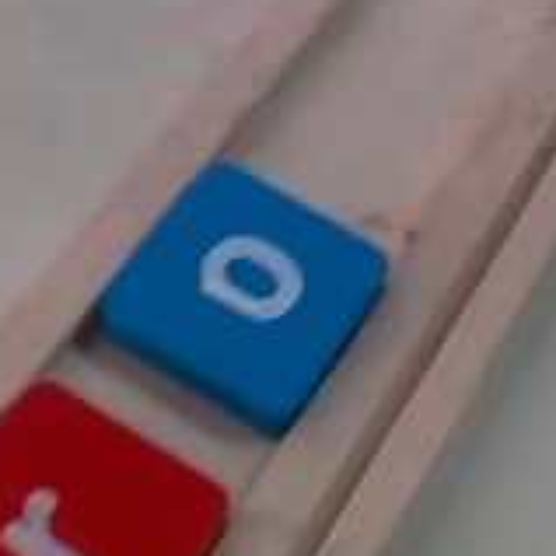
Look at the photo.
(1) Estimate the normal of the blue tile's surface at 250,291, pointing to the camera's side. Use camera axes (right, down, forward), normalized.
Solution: x=0.12, y=-0.51, z=-0.85
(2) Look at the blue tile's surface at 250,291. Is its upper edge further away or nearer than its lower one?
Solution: Further away
